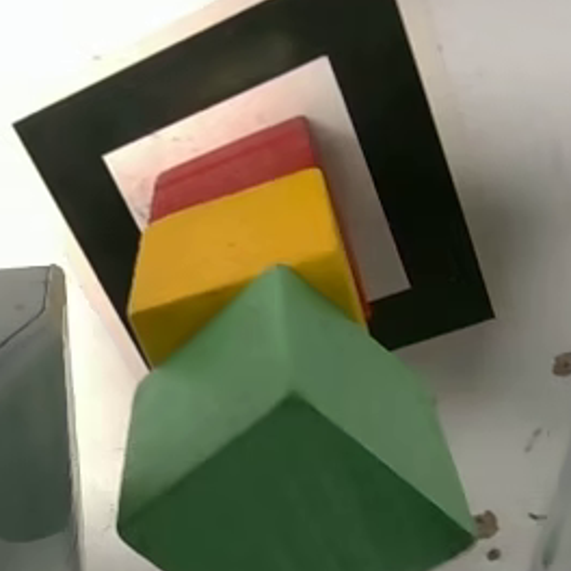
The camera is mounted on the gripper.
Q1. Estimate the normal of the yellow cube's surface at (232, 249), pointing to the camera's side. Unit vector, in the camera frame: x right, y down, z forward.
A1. x=-0.28, y=-0.83, z=-0.49

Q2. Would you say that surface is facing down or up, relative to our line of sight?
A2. Up

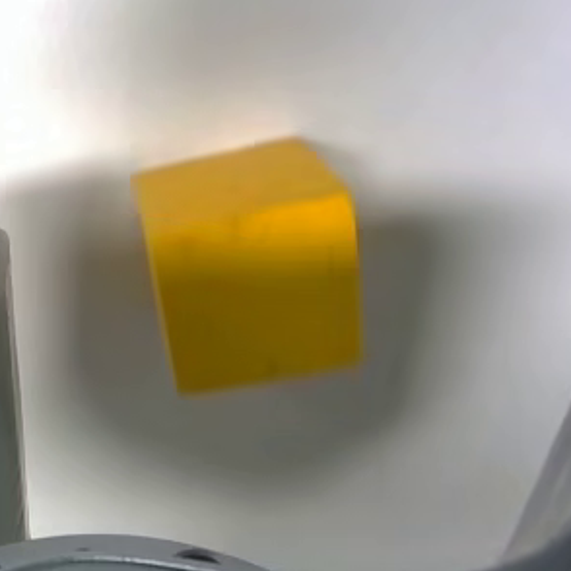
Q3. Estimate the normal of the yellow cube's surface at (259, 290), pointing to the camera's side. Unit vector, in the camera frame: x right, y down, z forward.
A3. x=0.27, y=0.42, z=-0.87

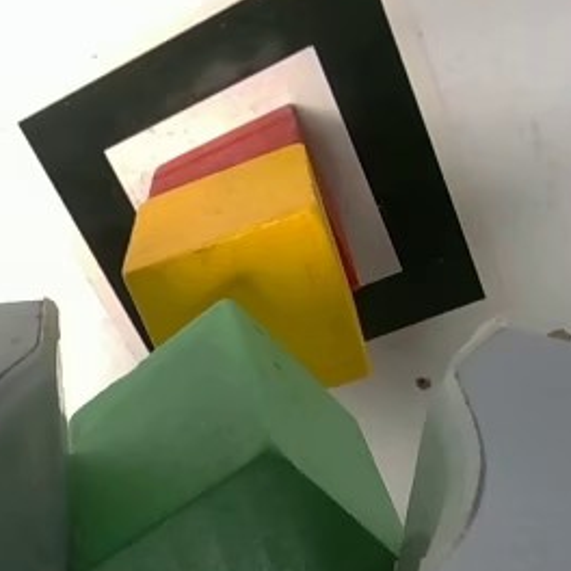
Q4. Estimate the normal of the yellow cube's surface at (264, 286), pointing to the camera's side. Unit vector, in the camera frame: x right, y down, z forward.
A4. x=0.05, y=0.45, z=-0.89

